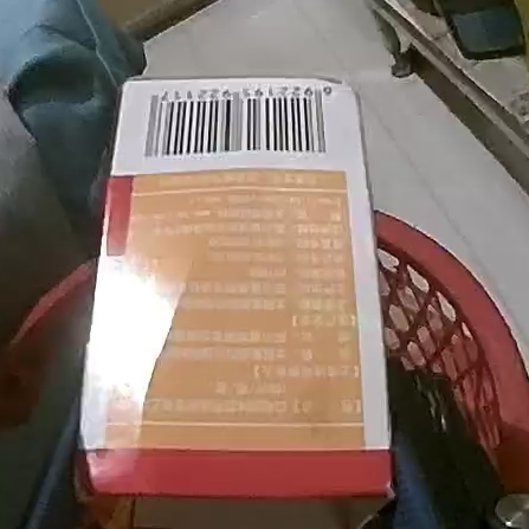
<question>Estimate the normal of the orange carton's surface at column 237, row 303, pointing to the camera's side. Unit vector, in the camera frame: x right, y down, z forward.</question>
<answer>x=-0.04, y=-0.50, z=-0.86</answer>
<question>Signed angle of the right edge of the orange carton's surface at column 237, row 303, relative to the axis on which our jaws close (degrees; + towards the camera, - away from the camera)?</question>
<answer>5</answer>
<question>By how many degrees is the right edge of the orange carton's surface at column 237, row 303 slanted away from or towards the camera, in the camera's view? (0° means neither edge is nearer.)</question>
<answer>4° towards the camera</answer>
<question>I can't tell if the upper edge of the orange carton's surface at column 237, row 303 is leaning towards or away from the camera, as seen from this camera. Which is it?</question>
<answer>Away from the camera</answer>
